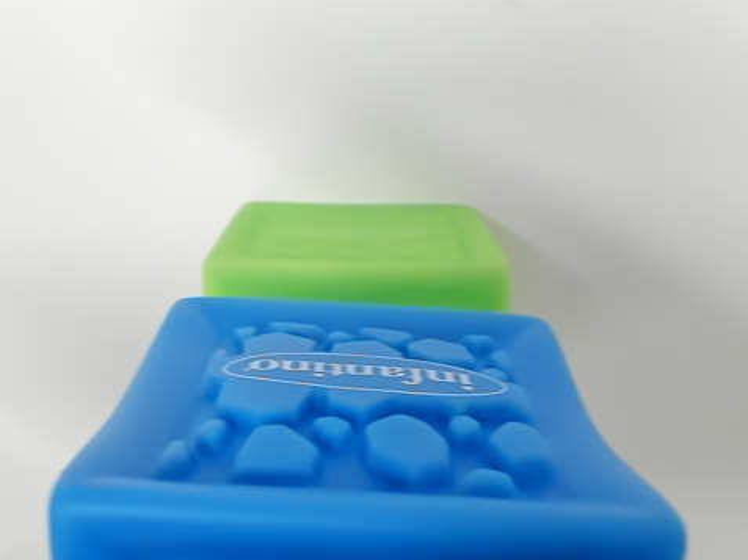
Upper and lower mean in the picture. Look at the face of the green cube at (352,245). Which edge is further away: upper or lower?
upper
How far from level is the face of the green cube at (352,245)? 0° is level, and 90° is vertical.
88°
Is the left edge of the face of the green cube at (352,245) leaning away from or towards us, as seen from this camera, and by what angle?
5° towards
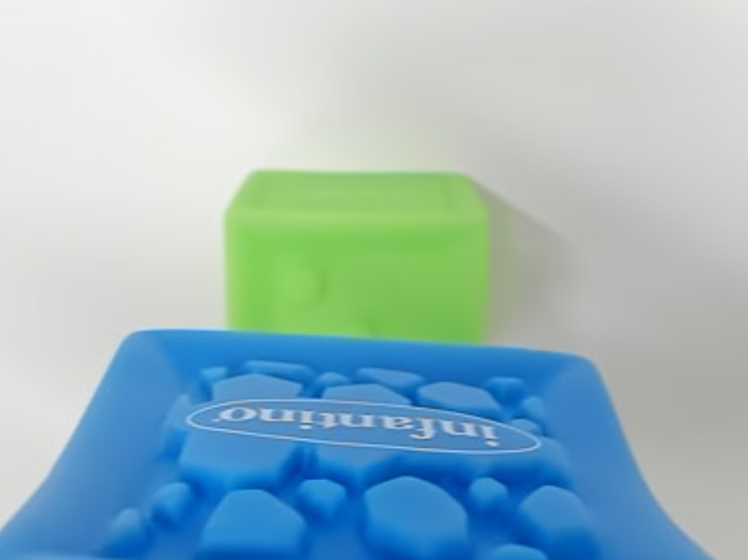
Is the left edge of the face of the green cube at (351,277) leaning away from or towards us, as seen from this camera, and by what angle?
0°
